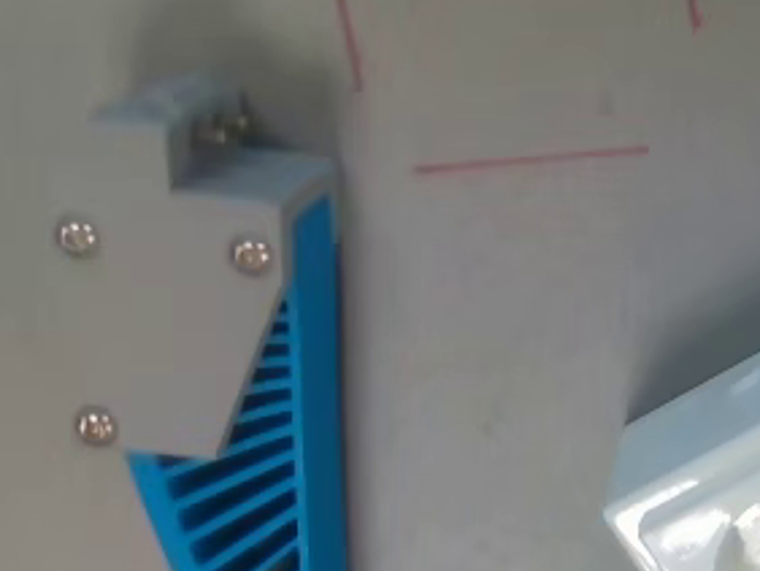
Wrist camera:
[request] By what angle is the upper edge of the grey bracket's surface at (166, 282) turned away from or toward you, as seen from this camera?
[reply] toward by 19°
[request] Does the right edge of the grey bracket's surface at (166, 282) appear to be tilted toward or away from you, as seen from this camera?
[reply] toward
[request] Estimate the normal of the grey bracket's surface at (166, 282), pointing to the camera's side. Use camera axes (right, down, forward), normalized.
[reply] [-0.17, 0.30, -0.94]
